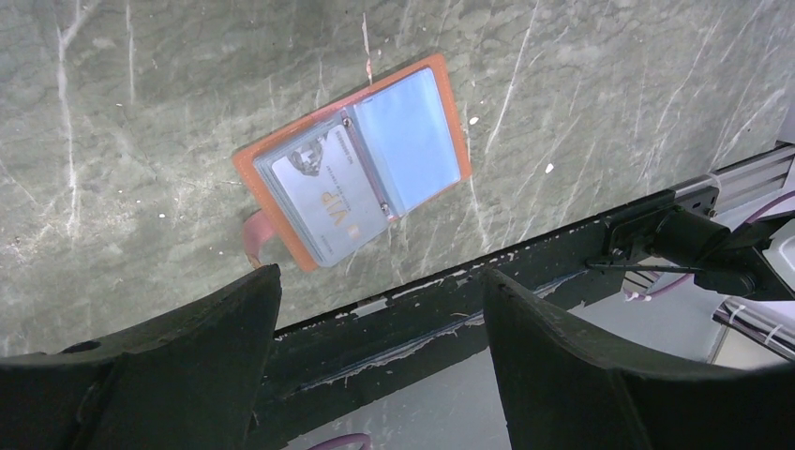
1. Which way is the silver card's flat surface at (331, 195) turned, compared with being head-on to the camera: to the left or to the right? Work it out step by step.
Normal (right, down, forward): (0.52, 0.34, -0.78)
Result: Right
